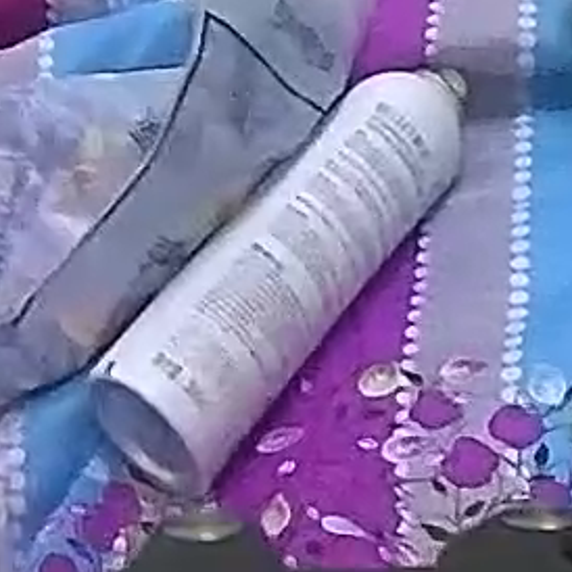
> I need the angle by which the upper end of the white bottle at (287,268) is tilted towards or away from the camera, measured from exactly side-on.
33° away from the camera.
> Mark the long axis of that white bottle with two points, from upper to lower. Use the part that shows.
(461,83) and (125,460)
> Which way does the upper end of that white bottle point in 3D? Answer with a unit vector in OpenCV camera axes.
x=0.60, y=-0.61, z=0.52
